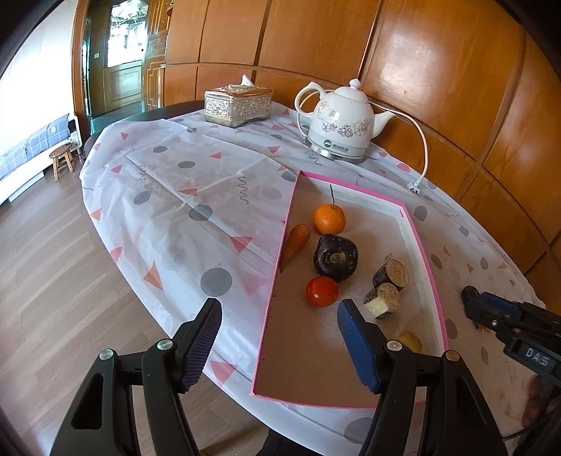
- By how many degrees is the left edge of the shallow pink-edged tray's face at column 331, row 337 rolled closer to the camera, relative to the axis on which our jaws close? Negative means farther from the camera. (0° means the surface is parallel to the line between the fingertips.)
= 10
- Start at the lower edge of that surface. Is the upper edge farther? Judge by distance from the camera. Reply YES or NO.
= YES
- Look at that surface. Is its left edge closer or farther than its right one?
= Closer.
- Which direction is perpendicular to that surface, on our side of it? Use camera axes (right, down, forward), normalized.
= (0.18, -0.71, -0.68)
